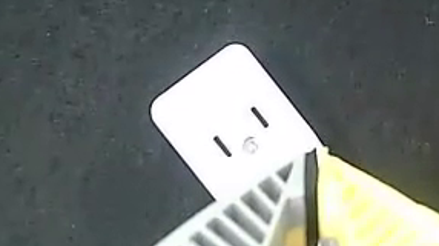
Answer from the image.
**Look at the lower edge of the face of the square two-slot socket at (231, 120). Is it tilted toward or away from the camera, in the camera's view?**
toward

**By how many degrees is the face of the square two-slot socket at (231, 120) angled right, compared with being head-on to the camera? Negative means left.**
-7

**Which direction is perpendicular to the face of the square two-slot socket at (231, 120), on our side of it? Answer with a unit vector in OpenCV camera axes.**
[-0.13, -0.24, -0.96]

